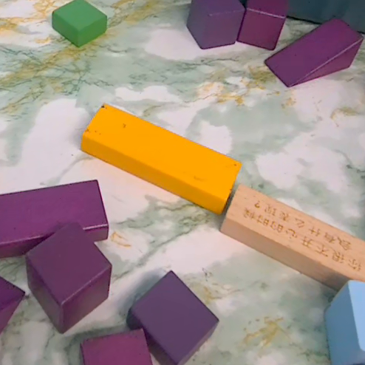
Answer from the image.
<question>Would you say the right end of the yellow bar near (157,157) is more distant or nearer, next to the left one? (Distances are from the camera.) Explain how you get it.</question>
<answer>Ends: right (231,190); left (86,125)
Axis, left to right (right, down, forward): (0.91, 0.39, -0.10)
Result: nearer</answer>
